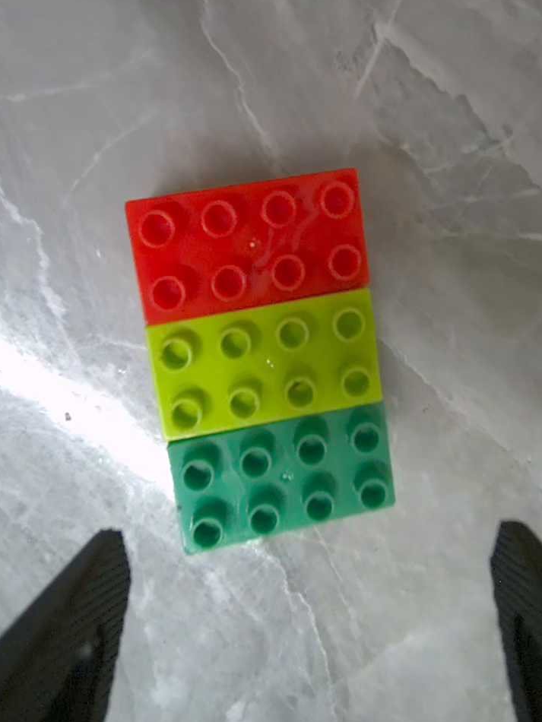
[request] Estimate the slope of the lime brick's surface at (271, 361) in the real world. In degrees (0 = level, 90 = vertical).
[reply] 0 degrees
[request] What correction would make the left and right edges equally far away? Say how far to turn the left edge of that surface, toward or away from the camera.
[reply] turn it 4 degrees away from the camera
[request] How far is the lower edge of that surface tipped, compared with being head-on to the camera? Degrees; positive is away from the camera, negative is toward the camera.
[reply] 17
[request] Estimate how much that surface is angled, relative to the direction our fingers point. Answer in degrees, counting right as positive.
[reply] 7
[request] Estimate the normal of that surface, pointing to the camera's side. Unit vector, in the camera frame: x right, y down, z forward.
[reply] (0.06, 0.29, -0.95)
